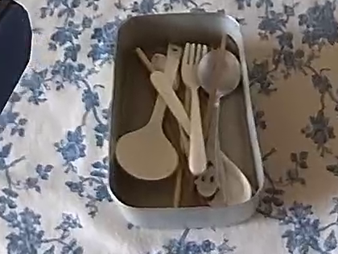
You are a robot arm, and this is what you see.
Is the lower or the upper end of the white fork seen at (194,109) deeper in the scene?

the upper end

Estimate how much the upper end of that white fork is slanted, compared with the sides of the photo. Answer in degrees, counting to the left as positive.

5

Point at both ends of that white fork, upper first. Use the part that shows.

(188,43) and (200,175)

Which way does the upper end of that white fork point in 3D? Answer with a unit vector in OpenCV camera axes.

[-0.03, -0.81, 0.59]

